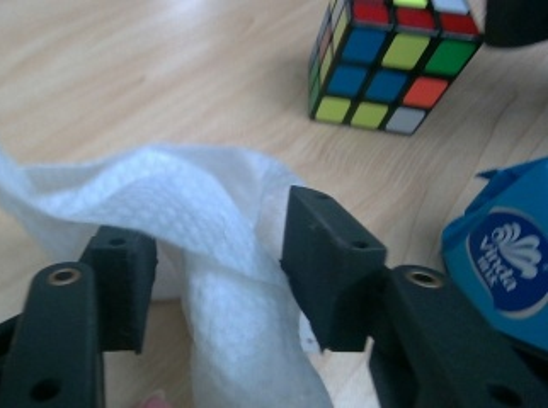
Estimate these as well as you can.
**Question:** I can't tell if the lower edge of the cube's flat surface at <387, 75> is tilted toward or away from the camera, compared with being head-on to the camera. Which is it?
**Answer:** Away from the camera.

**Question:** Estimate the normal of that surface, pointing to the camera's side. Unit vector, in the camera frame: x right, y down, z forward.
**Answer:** [-0.04, 0.80, -0.60]

